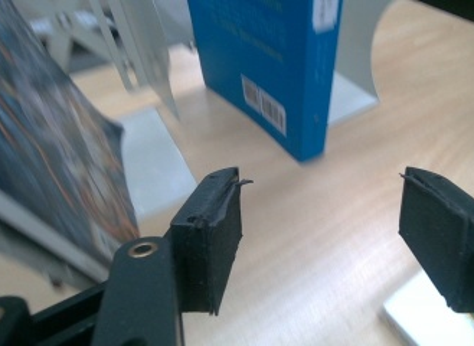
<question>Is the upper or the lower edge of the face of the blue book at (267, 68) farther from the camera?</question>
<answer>the lower edge</answer>
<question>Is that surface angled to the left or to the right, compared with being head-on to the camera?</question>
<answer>to the left</answer>
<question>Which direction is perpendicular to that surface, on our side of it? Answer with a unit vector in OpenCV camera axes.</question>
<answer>(-0.83, 0.47, -0.31)</answer>
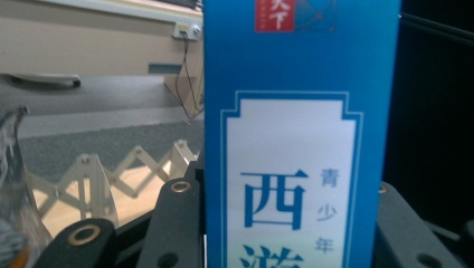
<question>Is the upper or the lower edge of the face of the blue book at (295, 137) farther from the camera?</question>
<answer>the lower edge</answer>
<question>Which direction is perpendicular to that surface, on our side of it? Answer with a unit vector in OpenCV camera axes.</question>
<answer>(-0.11, 0.21, -0.97)</answer>
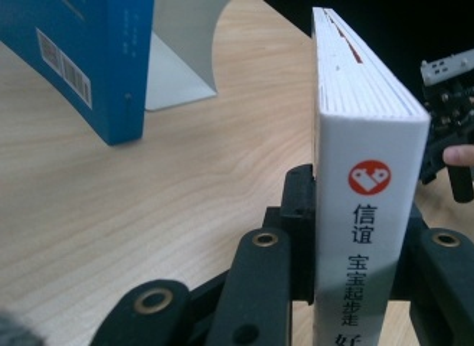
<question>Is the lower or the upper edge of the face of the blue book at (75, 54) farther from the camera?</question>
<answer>the lower edge</answer>
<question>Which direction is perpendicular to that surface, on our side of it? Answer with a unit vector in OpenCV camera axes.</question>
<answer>(-0.68, 0.41, -0.60)</answer>
